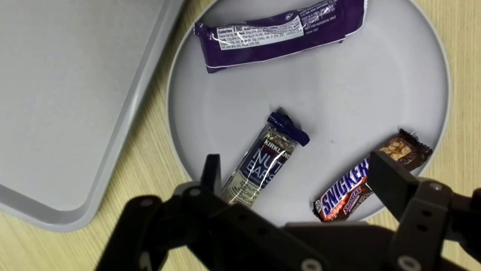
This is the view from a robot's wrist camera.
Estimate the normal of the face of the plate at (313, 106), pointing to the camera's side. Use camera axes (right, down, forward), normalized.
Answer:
(-0.08, 0.33, -0.94)
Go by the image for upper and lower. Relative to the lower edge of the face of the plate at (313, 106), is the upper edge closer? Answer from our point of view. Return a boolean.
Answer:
true
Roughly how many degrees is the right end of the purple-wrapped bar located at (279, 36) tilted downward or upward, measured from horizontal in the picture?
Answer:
13° upward
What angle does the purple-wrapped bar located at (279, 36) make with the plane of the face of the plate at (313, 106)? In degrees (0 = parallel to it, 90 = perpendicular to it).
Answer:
0°
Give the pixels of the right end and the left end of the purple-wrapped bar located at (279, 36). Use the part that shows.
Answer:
(368, 16) and (199, 54)
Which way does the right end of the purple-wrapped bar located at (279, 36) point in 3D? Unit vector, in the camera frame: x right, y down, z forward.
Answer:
(0.97, -0.17, -0.15)
